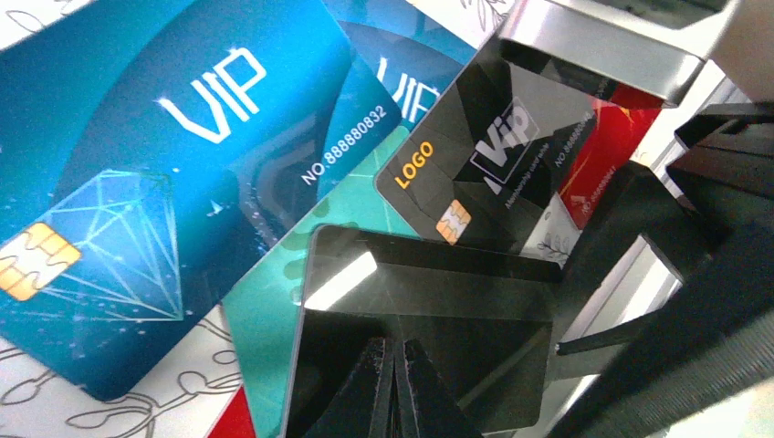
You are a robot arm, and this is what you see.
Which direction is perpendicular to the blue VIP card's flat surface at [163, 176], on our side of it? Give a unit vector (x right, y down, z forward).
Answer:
x=0.50, y=0.03, z=-0.86
